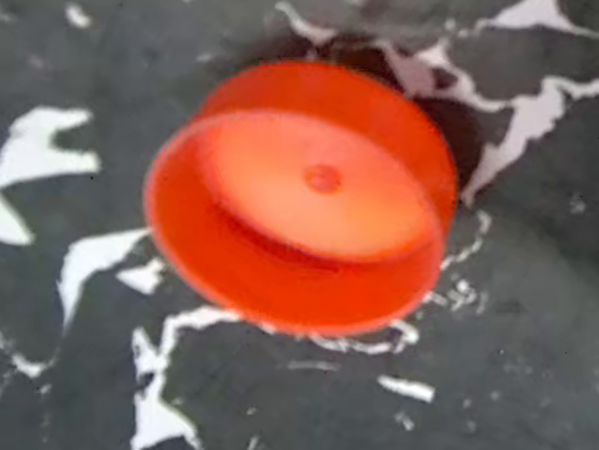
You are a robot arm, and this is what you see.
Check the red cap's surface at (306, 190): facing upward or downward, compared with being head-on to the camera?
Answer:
Down.
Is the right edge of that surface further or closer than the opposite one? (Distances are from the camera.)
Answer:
Closer.
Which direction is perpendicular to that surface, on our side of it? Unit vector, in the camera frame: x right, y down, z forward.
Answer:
x=-0.36, y=0.74, z=-0.57
